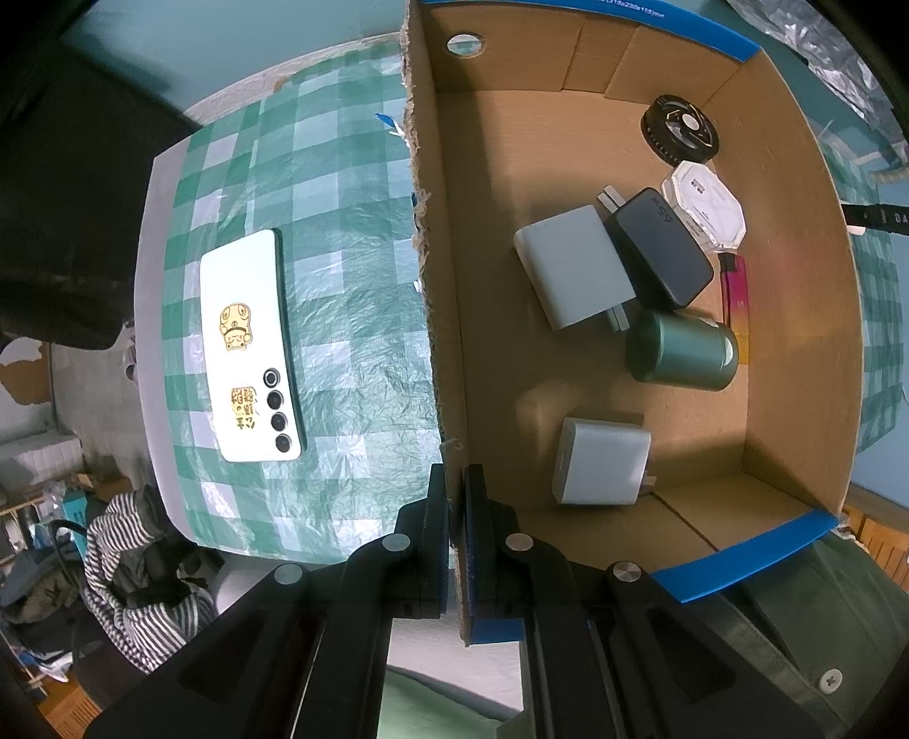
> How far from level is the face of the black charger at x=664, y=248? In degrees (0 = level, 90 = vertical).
2 degrees
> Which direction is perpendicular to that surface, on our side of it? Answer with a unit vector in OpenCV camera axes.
[-0.09, 0.07, -0.99]
